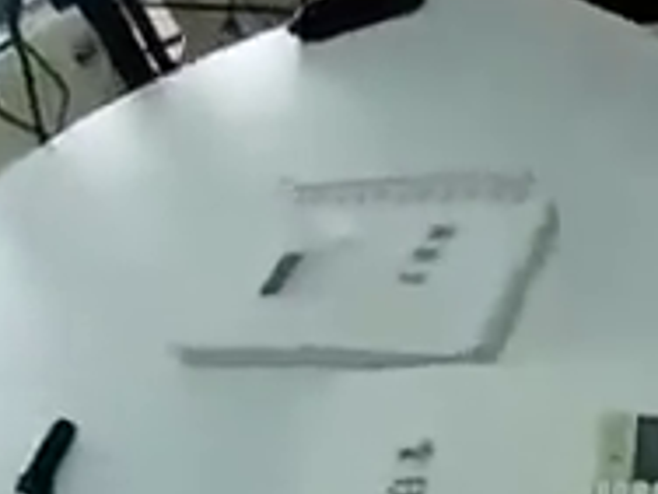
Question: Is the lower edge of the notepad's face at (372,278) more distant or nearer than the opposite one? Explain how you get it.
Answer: Normal (right, down, forward): (-0.34, -0.77, -0.53)
Result: nearer

